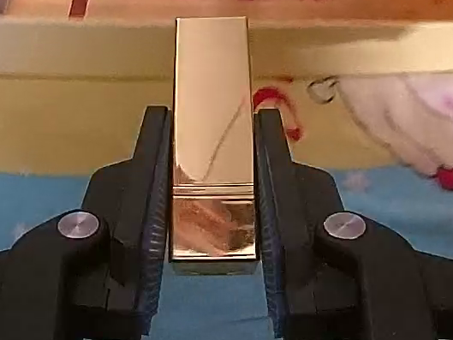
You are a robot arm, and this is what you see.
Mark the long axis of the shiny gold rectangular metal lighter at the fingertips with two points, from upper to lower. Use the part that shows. (211, 17) and (215, 272)
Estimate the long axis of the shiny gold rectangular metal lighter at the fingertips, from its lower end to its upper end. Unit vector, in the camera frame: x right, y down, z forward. [-0.03, -0.95, 0.31]
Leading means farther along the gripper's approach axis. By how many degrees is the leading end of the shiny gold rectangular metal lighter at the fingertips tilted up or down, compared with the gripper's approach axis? 36° up.
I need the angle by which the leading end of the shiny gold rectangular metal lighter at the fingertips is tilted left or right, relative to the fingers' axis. 1° left.
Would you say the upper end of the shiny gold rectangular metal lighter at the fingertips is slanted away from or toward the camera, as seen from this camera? Away.
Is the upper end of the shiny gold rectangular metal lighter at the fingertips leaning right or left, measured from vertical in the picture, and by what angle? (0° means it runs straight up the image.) 1° left.
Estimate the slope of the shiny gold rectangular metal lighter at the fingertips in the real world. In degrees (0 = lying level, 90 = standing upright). 9°.
